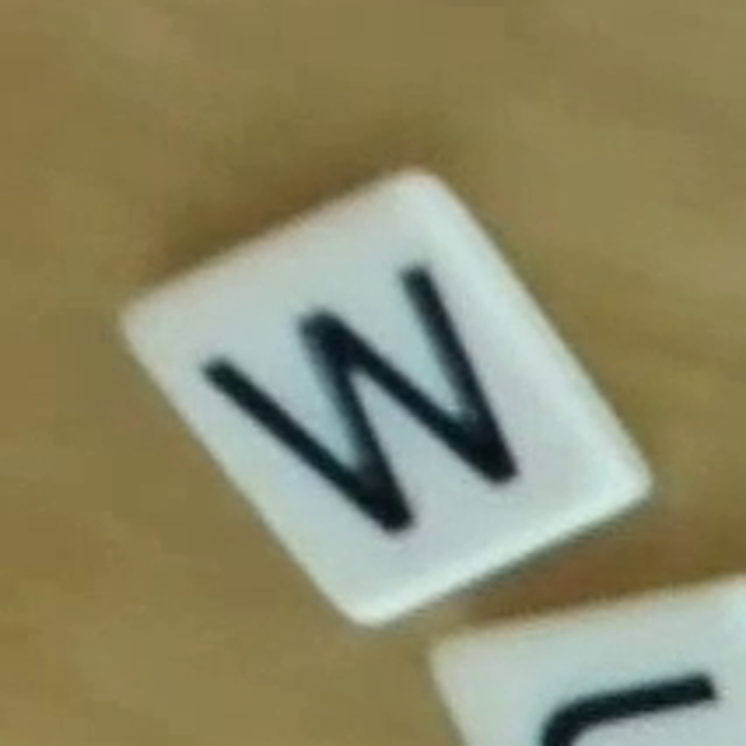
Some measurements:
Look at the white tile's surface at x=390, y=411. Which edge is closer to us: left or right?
right
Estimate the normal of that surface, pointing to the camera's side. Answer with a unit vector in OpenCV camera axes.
[-0.41, 0.18, -0.89]
